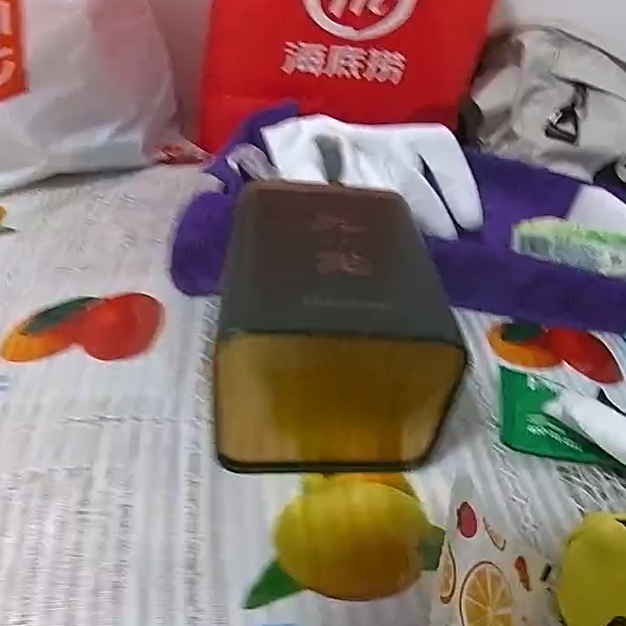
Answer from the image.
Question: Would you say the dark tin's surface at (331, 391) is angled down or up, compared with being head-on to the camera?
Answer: Down

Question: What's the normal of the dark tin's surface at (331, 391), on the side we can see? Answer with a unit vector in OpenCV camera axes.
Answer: (0.06, 0.58, -0.81)

